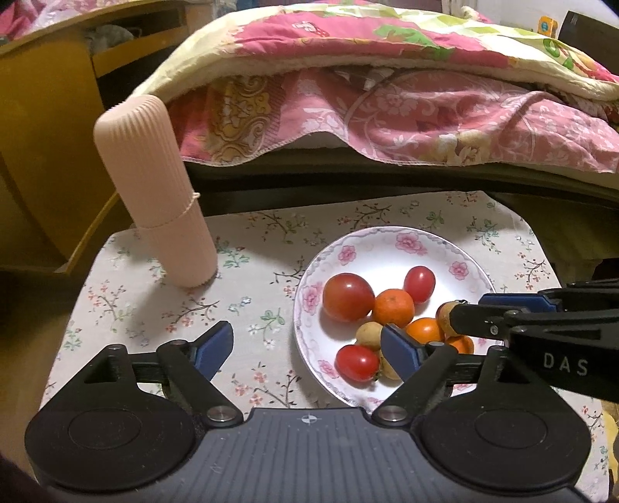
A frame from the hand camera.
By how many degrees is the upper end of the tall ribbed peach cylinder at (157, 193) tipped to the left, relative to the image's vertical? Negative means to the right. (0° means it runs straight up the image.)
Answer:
24
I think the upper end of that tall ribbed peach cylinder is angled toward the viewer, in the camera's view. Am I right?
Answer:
Yes.
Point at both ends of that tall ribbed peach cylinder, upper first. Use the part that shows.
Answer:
(121, 101) and (203, 283)
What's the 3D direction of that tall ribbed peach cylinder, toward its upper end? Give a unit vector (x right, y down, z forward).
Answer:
(-0.04, -0.65, -0.76)
